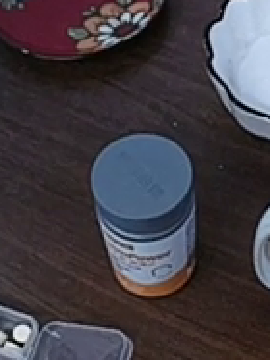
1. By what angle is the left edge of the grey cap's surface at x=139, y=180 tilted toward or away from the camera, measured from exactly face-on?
Away from the camera by 6°
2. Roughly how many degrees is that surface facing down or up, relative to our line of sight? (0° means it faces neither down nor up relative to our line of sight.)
Up by 32°
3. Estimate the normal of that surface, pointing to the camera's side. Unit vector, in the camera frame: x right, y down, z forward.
x=-0.10, y=-0.53, z=-0.84
